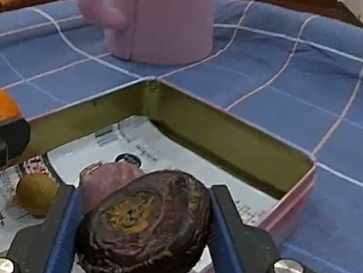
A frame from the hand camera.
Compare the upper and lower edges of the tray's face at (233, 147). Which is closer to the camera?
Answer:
The upper edge.
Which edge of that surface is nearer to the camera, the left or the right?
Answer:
The right edge.
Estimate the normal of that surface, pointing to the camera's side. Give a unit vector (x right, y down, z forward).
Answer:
[-0.70, 0.40, -0.59]
